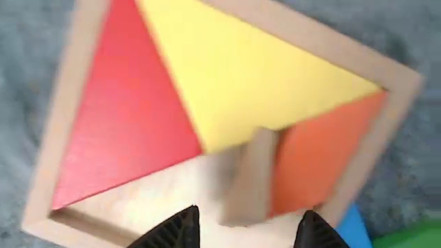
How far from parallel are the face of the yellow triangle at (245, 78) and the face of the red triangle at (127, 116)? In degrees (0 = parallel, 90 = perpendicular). 1 deg
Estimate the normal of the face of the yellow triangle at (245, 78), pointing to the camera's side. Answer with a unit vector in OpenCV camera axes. [0.00, 0.18, -0.98]
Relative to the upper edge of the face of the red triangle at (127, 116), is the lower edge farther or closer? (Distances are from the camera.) Farther
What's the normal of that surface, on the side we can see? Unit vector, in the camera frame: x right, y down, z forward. [-0.01, 0.17, -0.99]
